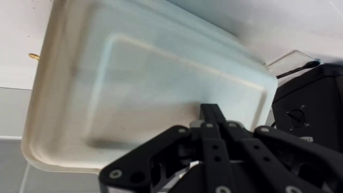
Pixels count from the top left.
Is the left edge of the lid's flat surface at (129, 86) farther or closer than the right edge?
Closer.
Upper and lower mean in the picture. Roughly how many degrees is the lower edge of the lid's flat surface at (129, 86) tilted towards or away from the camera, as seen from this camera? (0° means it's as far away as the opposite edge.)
Away by 10°.
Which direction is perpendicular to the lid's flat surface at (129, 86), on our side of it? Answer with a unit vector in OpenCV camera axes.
[0.41, 0.21, -0.89]
